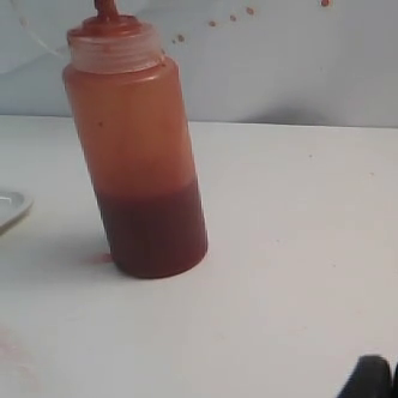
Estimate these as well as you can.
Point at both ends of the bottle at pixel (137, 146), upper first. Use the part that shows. (106, 0) and (165, 276)
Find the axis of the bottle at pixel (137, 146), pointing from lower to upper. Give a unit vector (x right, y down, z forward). x=-0.12, y=-0.89, z=-0.43
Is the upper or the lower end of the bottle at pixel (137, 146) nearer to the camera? upper
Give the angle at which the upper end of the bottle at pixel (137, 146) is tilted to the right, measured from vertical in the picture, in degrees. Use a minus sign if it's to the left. -12
